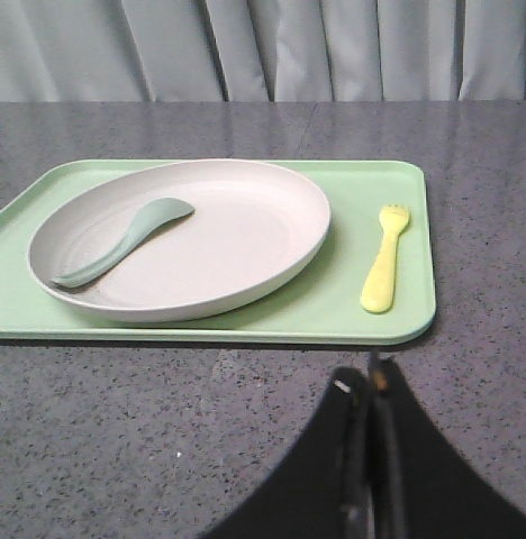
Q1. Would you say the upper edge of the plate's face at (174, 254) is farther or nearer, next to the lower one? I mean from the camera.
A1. Farther.

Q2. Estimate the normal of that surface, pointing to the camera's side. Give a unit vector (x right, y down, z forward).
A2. (-0.07, -0.79, -0.61)

